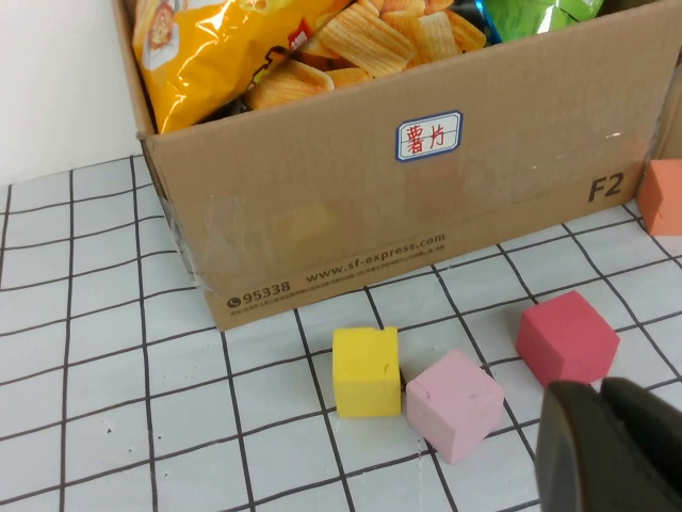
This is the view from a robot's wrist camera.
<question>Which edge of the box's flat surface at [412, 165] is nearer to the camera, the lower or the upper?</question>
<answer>the upper edge</answer>
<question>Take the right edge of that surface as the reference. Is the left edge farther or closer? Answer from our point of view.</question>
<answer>closer</answer>
